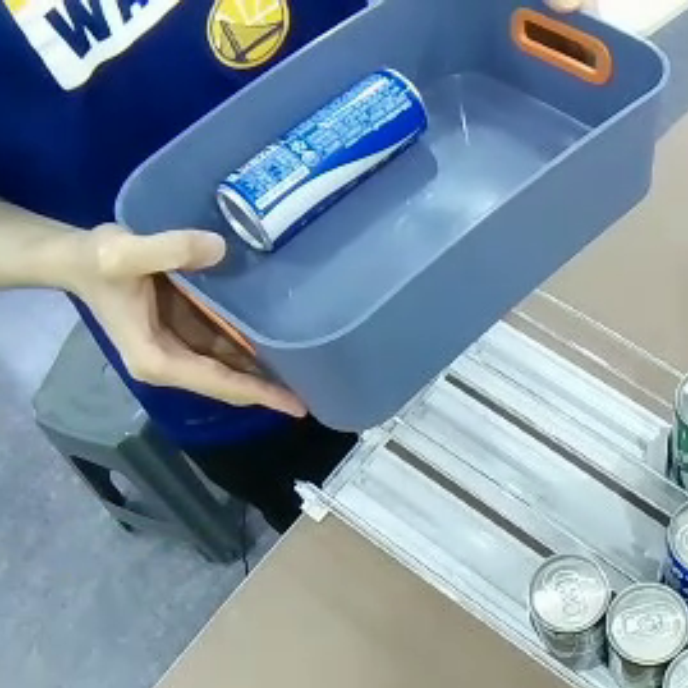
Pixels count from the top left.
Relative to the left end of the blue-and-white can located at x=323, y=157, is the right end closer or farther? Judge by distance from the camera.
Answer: Farther
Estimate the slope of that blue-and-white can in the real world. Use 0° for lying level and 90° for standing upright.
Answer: 0°
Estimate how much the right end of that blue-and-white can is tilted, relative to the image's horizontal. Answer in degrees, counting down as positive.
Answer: -39
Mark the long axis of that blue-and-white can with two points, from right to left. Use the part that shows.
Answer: x=414, y=86 and x=234, y=232
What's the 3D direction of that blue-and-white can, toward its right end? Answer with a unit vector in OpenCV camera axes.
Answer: [0.71, -0.67, 0.21]
